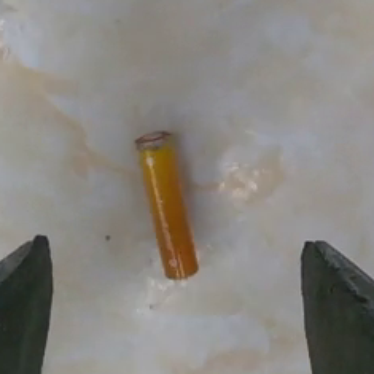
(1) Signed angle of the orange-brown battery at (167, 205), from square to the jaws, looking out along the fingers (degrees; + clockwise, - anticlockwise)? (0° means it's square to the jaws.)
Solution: -15
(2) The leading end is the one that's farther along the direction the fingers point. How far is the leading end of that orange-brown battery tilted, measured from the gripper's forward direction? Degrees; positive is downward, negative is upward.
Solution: -50
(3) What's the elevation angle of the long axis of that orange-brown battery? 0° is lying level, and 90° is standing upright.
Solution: 2 degrees
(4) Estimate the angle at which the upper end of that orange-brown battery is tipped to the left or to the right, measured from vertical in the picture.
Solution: left by 12 degrees
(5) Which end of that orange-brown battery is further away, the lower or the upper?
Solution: lower
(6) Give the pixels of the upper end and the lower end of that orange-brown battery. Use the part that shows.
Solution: (152, 132) and (182, 279)
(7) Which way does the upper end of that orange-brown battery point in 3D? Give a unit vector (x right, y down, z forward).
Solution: [-0.19, -0.96, -0.21]
